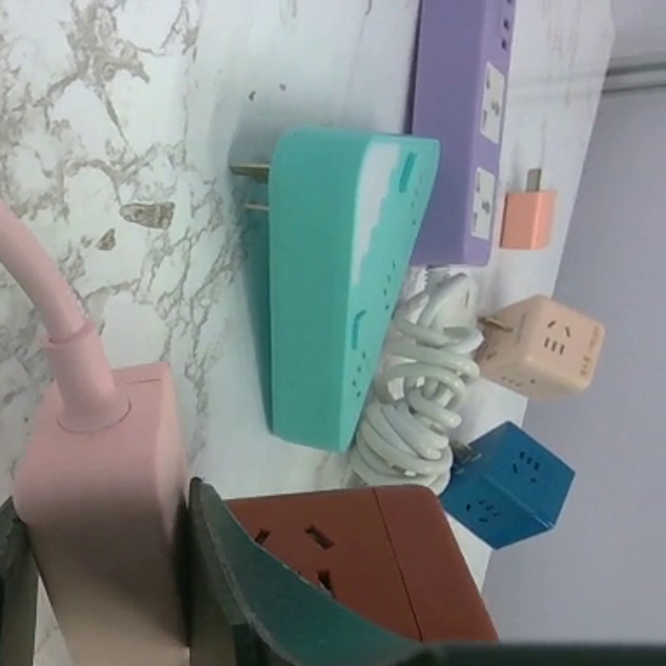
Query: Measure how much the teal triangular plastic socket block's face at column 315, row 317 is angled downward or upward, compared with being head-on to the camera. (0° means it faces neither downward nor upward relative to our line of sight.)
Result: downward by 32 degrees
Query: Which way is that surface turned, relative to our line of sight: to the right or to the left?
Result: to the left
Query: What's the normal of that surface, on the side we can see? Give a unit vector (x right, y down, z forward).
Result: (-0.30, 0.52, -0.80)
